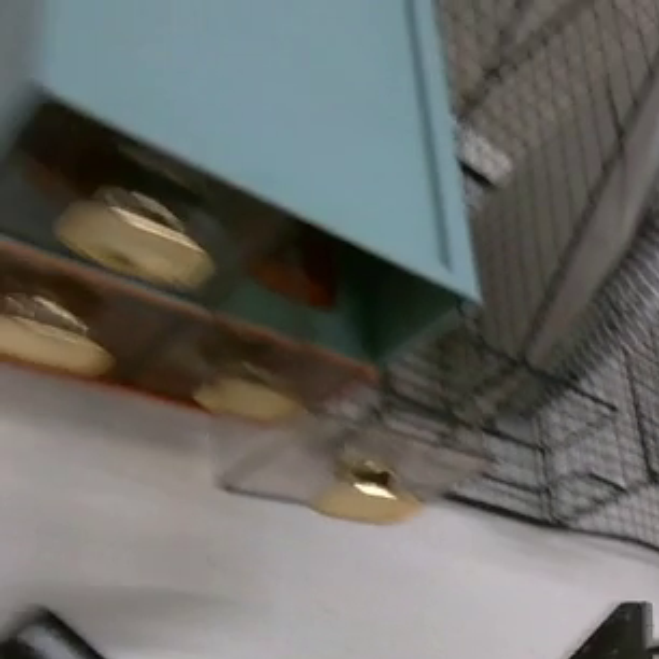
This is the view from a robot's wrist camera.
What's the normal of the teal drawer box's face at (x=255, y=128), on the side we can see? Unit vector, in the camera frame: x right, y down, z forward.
[0.58, -0.48, -0.66]
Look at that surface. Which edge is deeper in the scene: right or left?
Right
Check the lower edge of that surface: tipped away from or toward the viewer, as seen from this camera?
Toward
